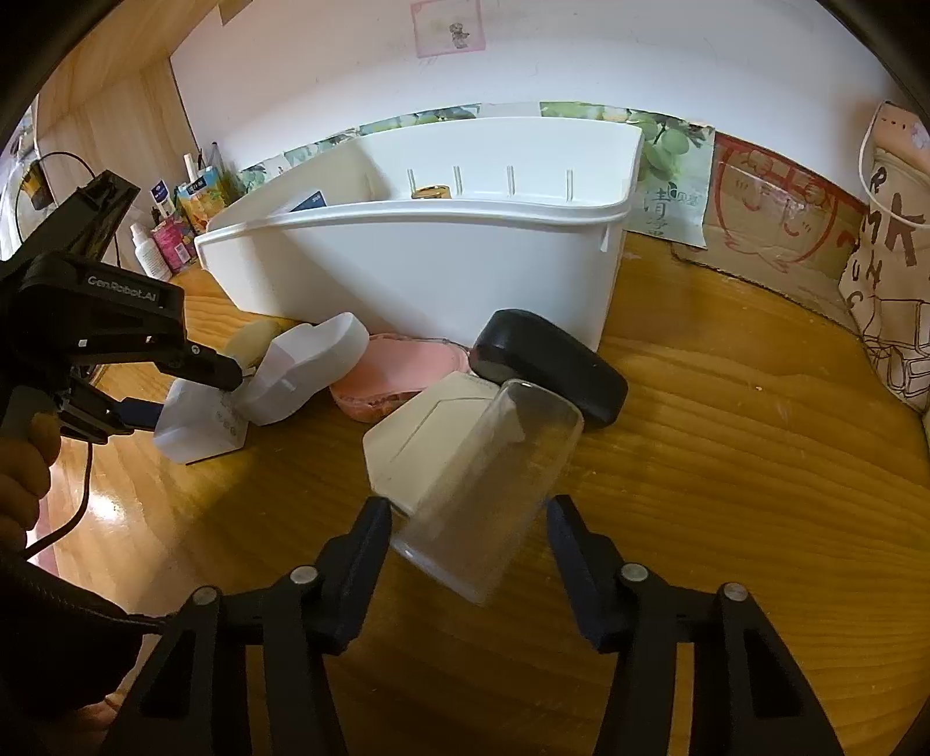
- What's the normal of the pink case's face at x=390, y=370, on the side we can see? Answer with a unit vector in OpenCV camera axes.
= (-0.16, -0.65, -0.74)
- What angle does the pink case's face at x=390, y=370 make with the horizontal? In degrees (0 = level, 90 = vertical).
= 1 degree.
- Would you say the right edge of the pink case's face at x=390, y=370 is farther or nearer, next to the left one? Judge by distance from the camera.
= Nearer.
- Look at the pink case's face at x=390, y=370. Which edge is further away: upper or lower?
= The upper edge.
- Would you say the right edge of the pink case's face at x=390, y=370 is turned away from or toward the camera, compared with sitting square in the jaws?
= Toward the camera.
